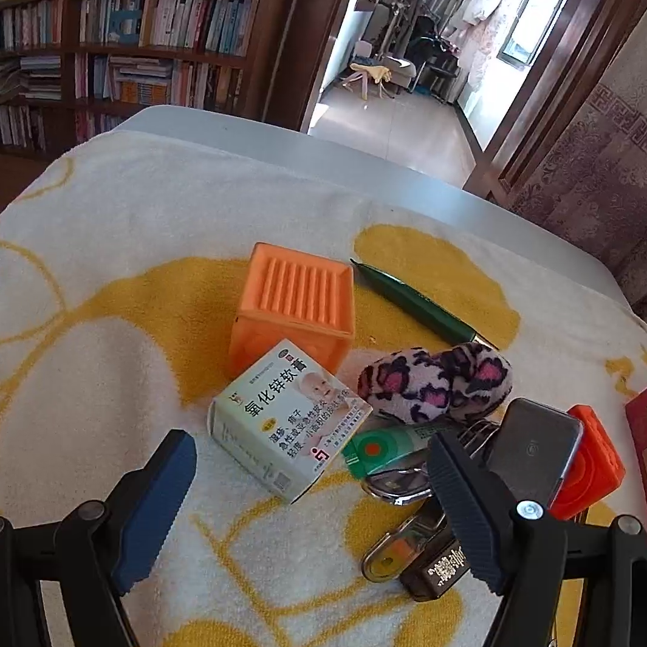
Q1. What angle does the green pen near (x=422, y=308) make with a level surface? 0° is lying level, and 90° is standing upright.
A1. 1 degree

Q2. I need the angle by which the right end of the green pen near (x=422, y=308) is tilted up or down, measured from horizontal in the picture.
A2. down by 32 degrees

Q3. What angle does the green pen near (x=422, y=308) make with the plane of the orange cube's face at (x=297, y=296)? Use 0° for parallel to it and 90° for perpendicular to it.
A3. 1 degree

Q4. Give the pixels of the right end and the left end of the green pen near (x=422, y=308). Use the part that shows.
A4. (x=494, y=355) and (x=348, y=263)

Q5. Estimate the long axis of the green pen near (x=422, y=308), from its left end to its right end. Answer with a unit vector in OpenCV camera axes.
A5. [0.84, 0.53, -0.15]

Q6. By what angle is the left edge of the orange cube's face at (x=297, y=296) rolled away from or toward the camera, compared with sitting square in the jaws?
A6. toward by 14 degrees

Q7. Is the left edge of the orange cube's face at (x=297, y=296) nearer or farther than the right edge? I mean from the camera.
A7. nearer

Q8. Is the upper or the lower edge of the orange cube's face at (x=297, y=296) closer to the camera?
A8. lower

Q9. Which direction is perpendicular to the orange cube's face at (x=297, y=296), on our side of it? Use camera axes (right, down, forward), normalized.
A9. [0.29, -0.63, -0.72]

